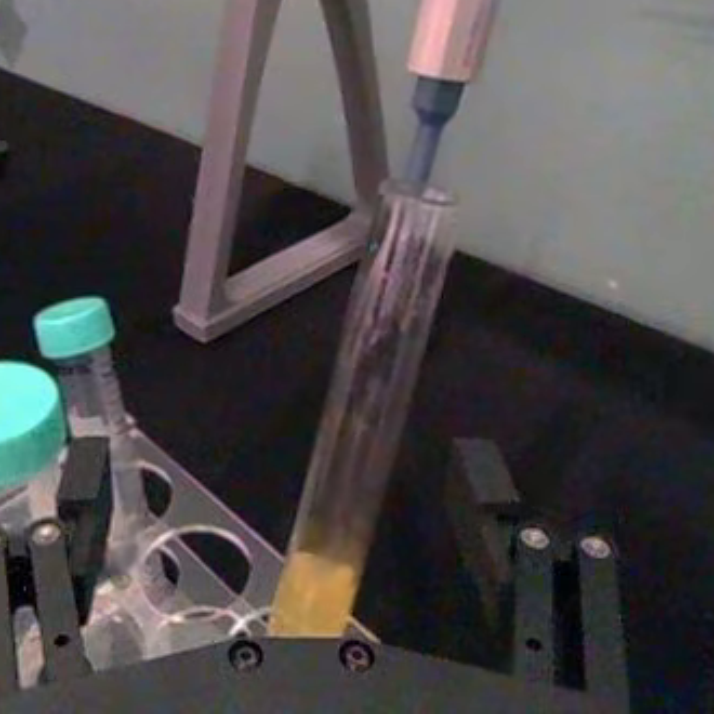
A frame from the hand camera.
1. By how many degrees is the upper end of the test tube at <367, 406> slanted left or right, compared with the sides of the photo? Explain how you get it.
Ends: upper <423, 187>; lower <305, 646>
Result: 14° right
